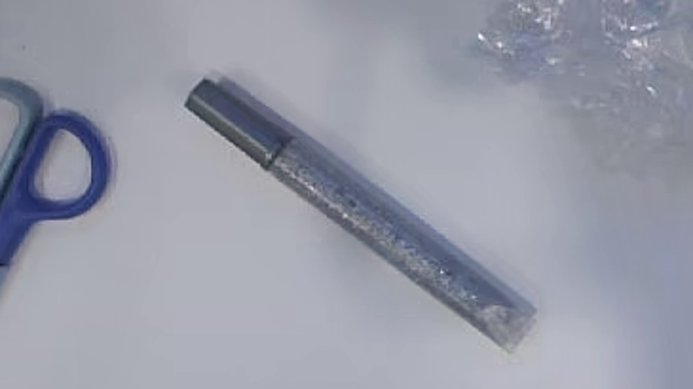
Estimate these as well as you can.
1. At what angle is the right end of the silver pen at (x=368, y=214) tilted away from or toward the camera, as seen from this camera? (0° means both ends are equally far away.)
4° toward
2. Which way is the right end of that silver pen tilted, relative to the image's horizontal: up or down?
down
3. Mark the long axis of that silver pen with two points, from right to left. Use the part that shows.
(x=526, y=332) and (x=195, y=86)
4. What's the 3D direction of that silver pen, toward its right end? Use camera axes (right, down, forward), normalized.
[0.79, 0.60, -0.10]
